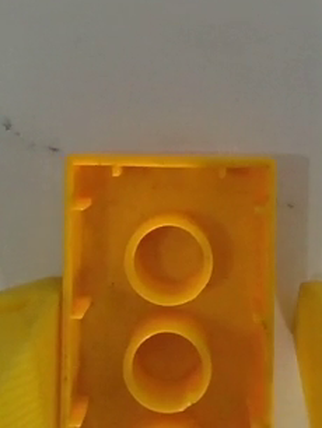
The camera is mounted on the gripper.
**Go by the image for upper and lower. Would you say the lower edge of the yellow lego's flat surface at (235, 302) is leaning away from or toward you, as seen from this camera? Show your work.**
Normal (right, down, forward): x=-0.04, y=0.21, z=-0.98
Result: away from me

